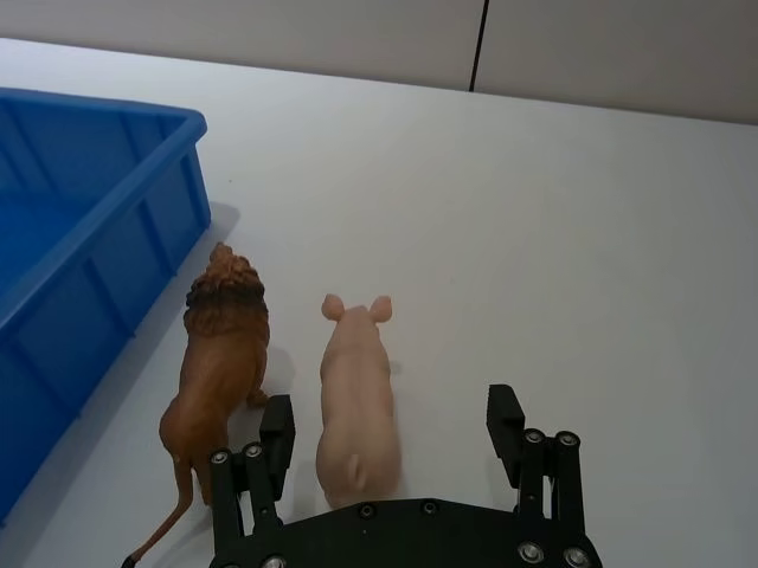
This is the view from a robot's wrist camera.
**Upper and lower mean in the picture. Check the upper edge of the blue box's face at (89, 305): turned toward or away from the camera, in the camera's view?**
toward

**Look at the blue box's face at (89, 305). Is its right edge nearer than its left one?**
no

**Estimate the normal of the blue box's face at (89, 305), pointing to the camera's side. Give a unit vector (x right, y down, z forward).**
[0.98, 0.21, -0.02]

